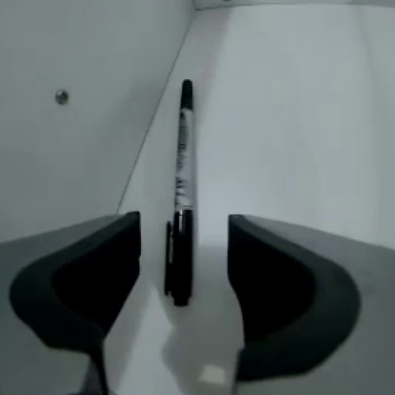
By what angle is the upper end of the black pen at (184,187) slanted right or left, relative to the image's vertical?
Right by 2 degrees.
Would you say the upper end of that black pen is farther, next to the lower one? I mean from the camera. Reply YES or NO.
YES
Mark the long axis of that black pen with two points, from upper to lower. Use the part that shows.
(188,80) and (178,306)
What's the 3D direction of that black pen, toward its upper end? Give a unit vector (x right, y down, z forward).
[0.02, -0.99, 0.11]
